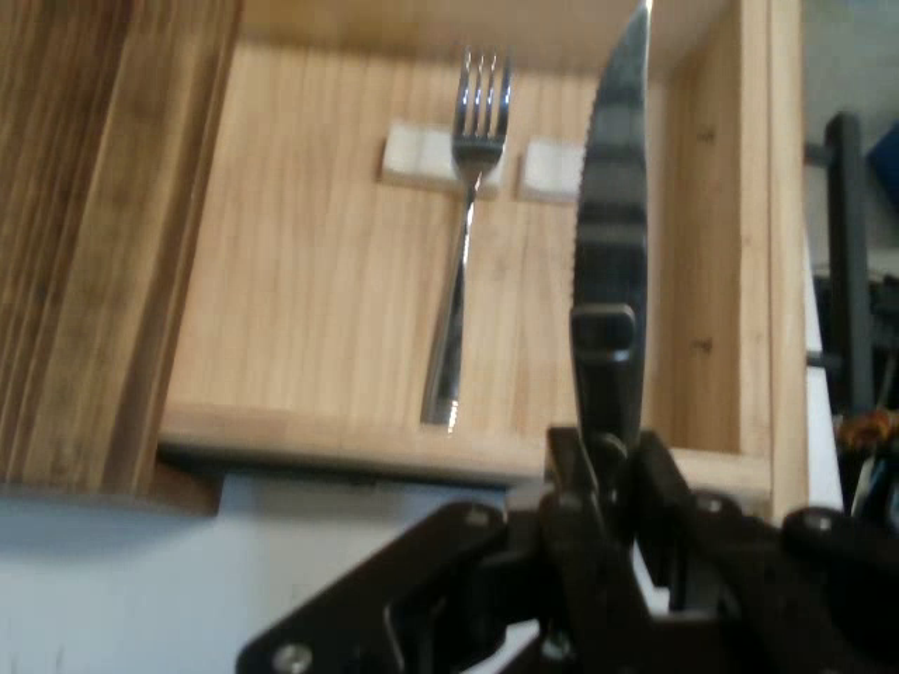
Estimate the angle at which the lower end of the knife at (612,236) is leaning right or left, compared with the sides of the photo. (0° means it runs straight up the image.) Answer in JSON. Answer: {"direction": "left", "degrees": 2}
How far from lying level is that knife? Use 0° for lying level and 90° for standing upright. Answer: 19°.
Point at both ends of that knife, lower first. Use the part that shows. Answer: (604,453) and (623,1)
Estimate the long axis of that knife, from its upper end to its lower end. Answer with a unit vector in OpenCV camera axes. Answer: [-0.03, 1.00, 0.04]
